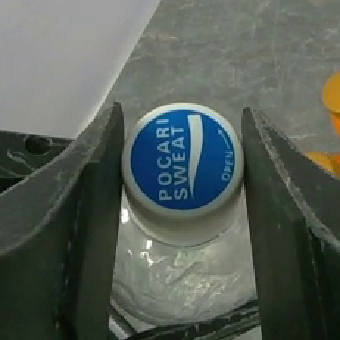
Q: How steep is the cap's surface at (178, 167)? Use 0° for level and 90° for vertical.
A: 34 deg.
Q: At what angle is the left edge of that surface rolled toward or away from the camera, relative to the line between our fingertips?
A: Away by 2 deg.
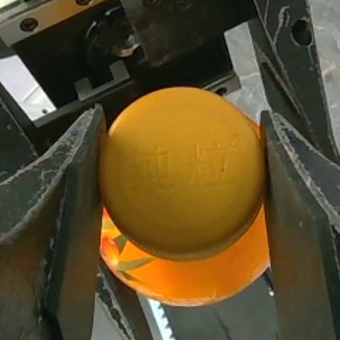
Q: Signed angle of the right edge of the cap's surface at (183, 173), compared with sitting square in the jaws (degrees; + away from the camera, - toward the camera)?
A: 0
